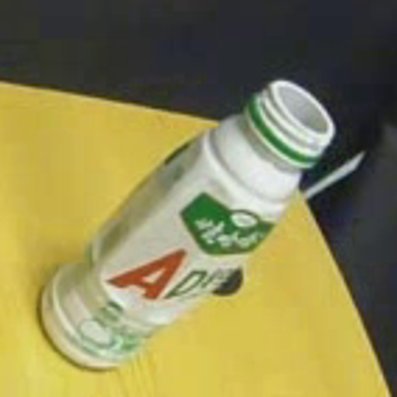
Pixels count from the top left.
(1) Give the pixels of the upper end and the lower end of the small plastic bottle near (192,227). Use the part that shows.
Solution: (310,96) and (63,353)
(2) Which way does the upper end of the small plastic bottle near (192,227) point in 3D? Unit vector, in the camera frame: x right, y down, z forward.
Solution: x=0.58, y=-0.67, z=-0.46
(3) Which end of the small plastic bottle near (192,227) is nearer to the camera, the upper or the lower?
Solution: upper
